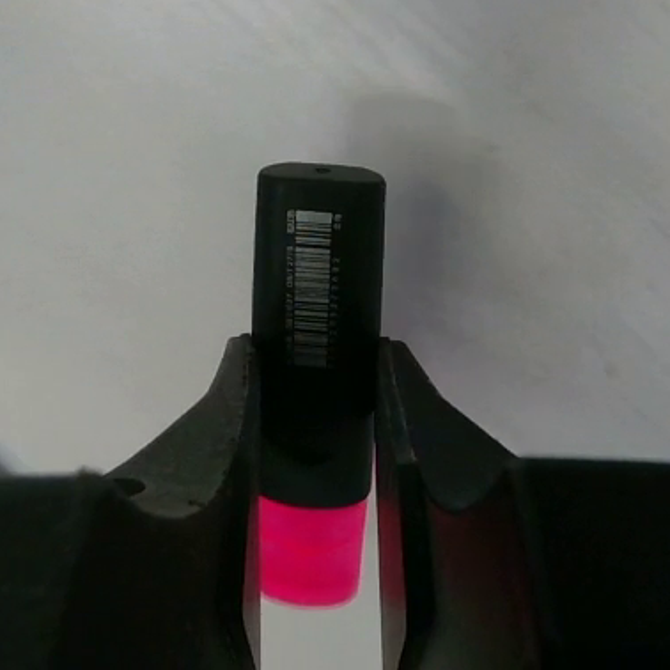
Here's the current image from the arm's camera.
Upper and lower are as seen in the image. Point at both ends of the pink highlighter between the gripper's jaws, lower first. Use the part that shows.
(312,607) and (317,164)

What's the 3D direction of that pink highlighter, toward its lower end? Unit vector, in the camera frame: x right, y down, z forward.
[-0.02, 0.91, 0.41]

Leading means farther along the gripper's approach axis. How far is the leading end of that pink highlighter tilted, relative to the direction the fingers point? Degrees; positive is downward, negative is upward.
-59

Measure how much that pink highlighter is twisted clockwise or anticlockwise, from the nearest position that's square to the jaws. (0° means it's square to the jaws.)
clockwise by 2°

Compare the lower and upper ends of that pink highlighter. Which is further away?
lower

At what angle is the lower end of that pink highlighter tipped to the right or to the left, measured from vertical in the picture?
left by 1°

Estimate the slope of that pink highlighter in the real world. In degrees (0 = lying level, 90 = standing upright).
6°

